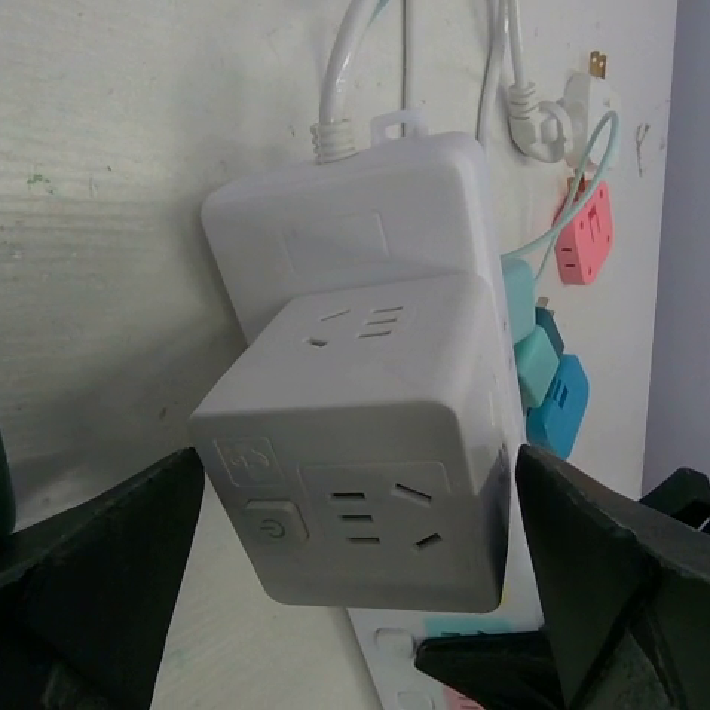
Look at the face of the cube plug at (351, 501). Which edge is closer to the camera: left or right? right
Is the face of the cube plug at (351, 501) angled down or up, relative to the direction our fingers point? up
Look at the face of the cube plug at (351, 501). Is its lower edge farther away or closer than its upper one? farther away
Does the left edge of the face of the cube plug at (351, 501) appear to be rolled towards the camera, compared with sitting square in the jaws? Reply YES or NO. NO
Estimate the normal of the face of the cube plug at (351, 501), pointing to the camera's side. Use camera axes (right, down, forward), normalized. (-0.24, 0.48, -0.85)
